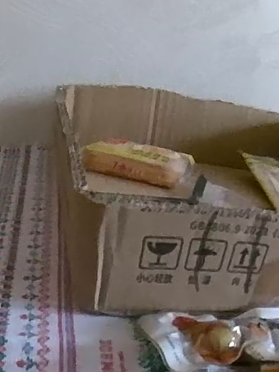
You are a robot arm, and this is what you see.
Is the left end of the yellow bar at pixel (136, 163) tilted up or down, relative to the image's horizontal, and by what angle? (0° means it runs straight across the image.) 10 degrees up.
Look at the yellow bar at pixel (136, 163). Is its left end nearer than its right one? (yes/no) No.
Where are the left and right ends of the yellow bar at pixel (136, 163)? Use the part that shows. (81, 155) and (190, 174)
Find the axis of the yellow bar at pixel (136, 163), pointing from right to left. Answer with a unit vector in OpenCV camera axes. x=-0.97, y=-0.18, z=0.17
